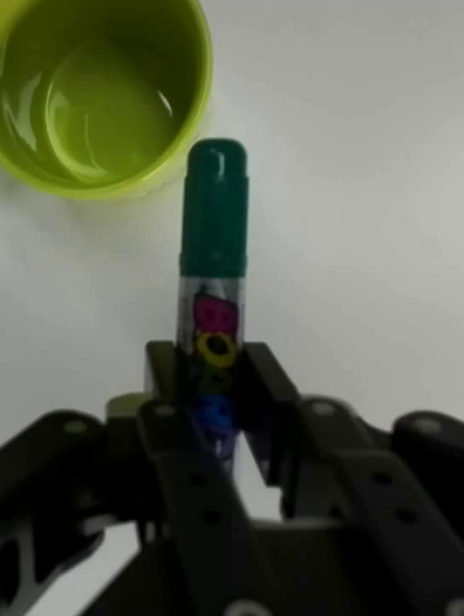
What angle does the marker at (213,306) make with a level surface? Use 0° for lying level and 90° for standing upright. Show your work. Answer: Ends: upper (216,139); lower (210,472)
Axis, lower to upper (right, down, forward): x=0.02, y=-1.00, z=0.06
Up: x=0.00, y=0.14, z=-0.99
Result: 11°
